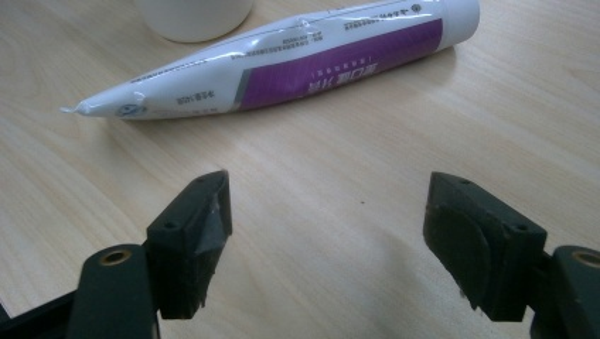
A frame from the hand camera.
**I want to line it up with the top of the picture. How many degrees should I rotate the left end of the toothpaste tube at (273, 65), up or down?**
Turn it up by 15°.

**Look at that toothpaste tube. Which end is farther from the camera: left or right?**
The right end.

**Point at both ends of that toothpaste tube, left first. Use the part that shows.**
(68, 119) and (478, 13)

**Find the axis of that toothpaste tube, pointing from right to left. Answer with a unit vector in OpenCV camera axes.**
(-0.94, 0.30, -0.16)

